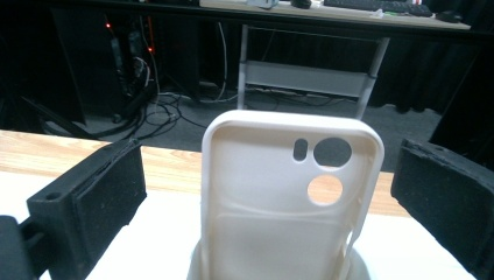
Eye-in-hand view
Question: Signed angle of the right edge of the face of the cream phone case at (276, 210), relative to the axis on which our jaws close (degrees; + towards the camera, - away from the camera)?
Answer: 3

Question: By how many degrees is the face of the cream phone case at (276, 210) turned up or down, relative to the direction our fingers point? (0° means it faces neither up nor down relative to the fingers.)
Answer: 4 degrees down

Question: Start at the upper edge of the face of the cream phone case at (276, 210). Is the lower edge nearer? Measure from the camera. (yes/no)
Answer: no

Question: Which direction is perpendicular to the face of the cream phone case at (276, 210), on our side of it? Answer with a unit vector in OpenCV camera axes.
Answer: (-0.04, 0.38, -0.92)

